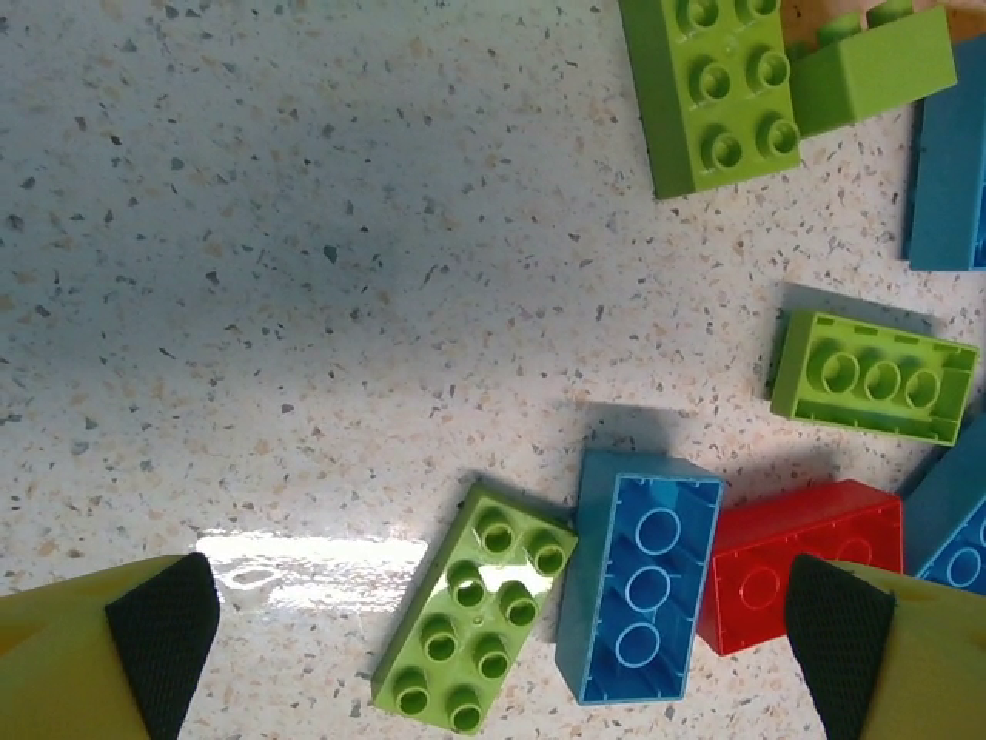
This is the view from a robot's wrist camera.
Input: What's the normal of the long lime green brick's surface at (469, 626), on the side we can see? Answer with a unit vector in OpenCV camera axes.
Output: [0.22, 0.14, -0.97]
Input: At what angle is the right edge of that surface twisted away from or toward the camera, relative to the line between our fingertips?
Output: 14° away
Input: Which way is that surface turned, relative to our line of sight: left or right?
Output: right
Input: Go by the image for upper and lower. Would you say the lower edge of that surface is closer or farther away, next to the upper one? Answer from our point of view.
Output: farther away
